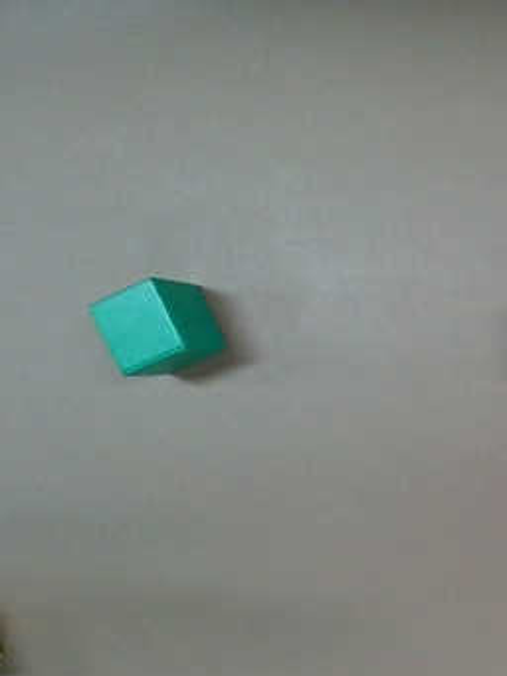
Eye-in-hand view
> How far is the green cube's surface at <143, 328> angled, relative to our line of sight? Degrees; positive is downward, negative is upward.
-1
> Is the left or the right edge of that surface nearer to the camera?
right
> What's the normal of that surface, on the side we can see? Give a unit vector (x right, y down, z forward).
x=-0.50, y=-0.01, z=-0.87
